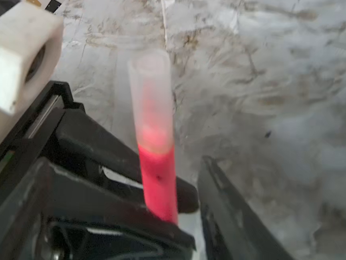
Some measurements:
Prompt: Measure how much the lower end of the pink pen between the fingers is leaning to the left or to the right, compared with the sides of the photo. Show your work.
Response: Ends: lower (160, 223); upper (151, 49)
Result: to the right by 3°

